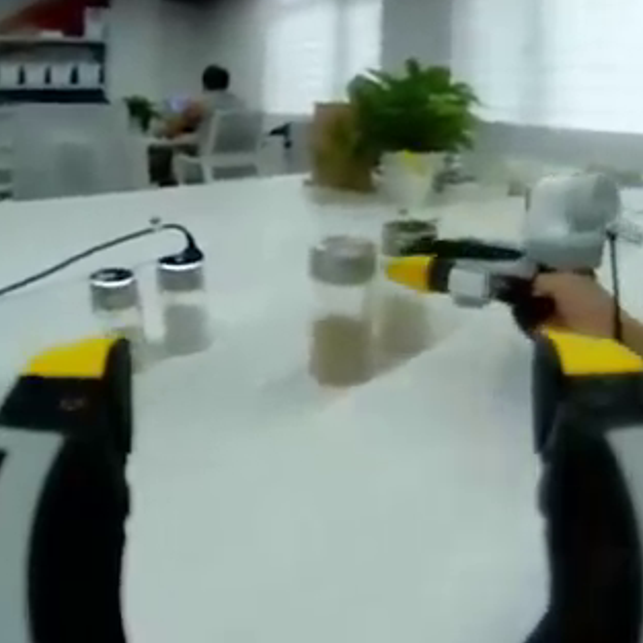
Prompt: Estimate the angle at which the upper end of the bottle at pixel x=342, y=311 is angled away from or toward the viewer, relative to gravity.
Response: 0 degrees

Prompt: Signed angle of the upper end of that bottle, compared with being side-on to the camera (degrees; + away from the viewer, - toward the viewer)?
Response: -28

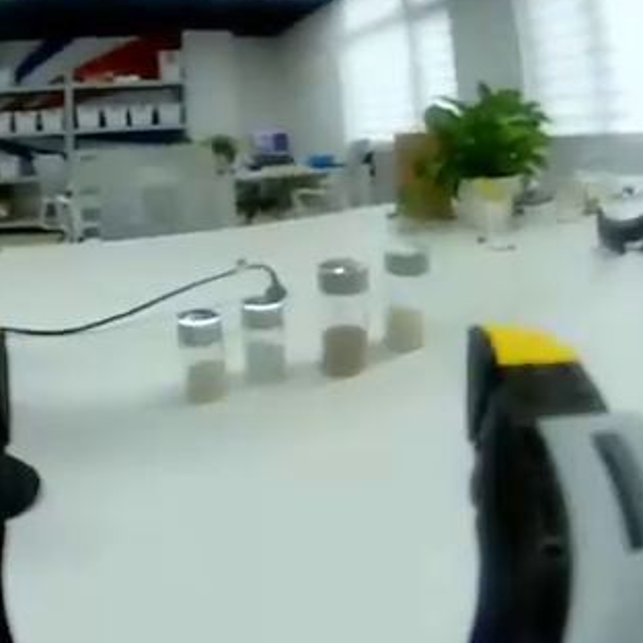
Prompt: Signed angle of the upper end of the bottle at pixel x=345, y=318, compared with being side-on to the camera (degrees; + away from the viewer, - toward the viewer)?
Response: -25

